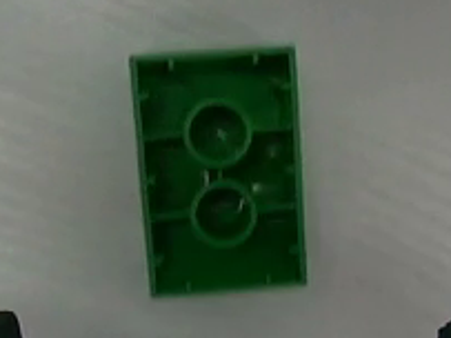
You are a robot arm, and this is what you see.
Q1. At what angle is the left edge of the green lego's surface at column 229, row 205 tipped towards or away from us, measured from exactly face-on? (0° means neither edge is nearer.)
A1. towards by 4 degrees

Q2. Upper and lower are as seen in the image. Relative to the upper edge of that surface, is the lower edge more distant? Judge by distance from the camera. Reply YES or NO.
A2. YES

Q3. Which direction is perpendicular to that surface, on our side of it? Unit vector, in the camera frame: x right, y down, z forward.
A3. x=0.07, y=0.14, z=-0.99

